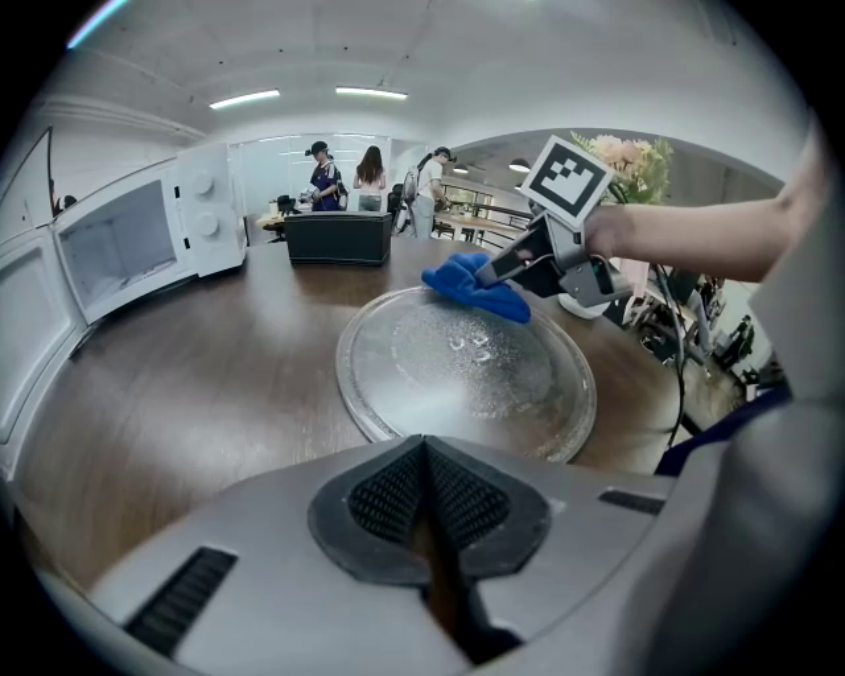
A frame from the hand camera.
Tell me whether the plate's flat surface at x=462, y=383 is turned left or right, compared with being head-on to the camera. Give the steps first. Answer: Normal (right, down, forward): [0.10, -0.77, -0.63]
Result: right
